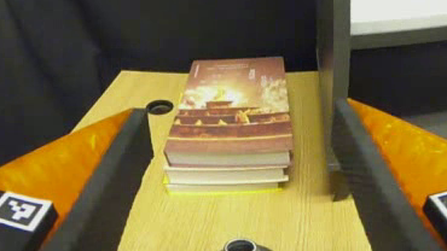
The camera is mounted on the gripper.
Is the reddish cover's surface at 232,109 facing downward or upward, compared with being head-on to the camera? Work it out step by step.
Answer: Normal (right, down, forward): (-0.11, -0.69, -0.72)
Result: upward
